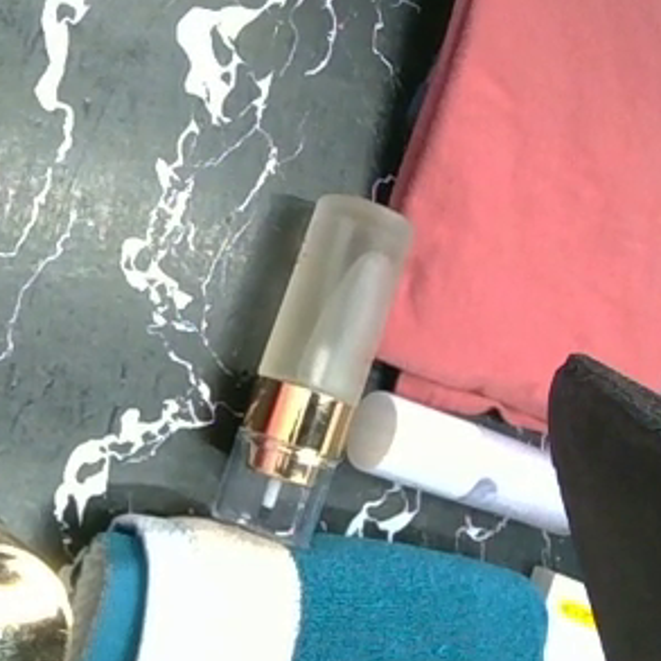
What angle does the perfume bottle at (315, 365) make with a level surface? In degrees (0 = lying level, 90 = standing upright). 1 degree
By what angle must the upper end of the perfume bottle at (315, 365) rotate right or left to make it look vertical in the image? turn it 17 degrees left
